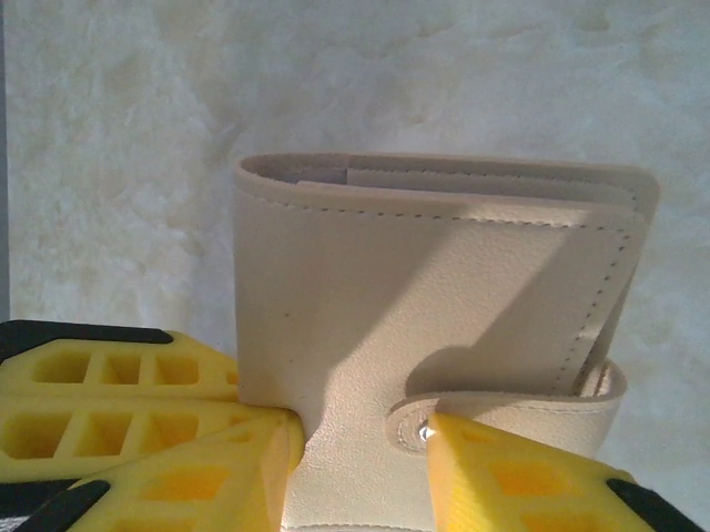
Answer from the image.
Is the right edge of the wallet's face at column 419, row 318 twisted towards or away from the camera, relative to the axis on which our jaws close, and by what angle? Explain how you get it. Normal (right, down, forward): [-0.11, 0.46, -0.88]
Line between the fingertips: [1.00, 0.00, 0.00]
Result: towards by 6 degrees
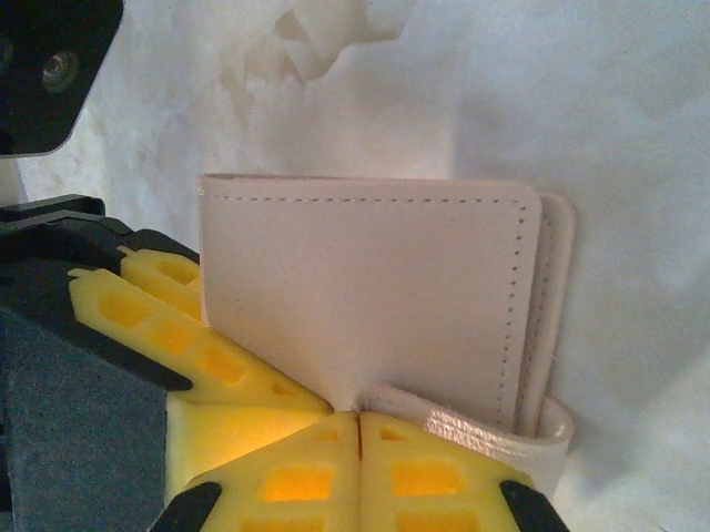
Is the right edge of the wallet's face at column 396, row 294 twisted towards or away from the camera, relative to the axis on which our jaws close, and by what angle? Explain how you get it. Normal (right, down, forward): [-0.20, 0.33, -0.92]
Line between the fingertips: [1.00, 0.00, 0.00]
Result: towards by 12 degrees
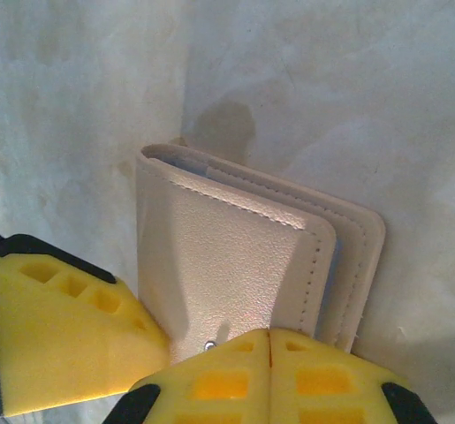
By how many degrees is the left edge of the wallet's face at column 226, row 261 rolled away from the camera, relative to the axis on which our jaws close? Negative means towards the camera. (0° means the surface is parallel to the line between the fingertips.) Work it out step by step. Normal (right, down, forward): [-0.62, 0.21, -0.76]
Line between the fingertips: [0.99, 0.00, -0.11]
Result: 32
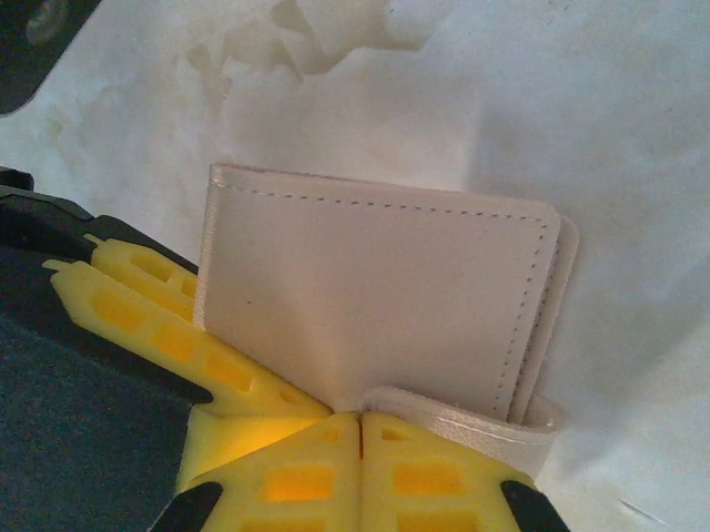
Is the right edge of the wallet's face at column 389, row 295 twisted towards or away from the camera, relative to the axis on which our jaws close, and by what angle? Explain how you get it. Normal (right, down, forward): [0.02, 0.32, -0.95]
Line between the fingertips: [1.00, 0.00, 0.00]
Result: away by 1 degree
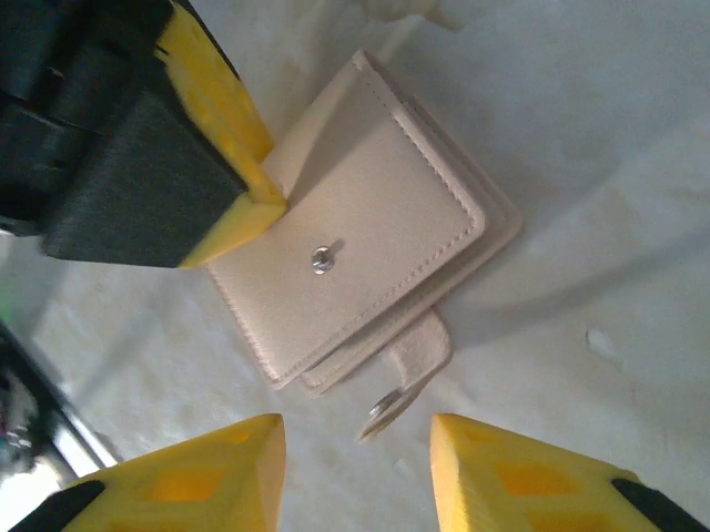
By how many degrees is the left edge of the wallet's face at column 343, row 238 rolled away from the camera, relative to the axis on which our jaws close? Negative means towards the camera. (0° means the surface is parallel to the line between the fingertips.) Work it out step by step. Normal (right, down, forward): [-0.54, 0.05, -0.84]
Line between the fingertips: [1.00, 0.00, 0.00]
Result: 33
